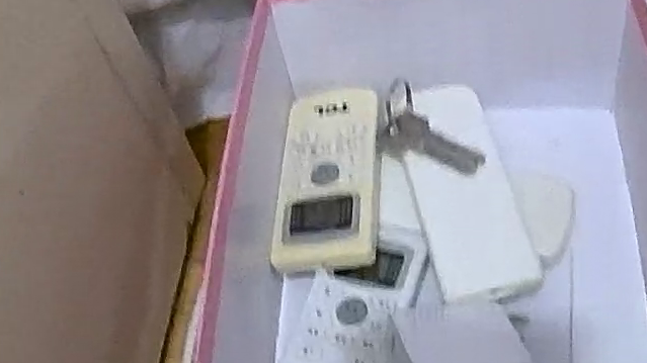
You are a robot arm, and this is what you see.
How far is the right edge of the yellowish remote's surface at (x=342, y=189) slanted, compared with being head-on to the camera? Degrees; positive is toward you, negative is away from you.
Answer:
17
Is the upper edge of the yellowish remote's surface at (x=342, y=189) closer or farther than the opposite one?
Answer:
farther
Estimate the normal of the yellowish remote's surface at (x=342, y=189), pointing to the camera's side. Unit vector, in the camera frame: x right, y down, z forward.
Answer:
x=-0.26, y=-0.62, z=-0.74
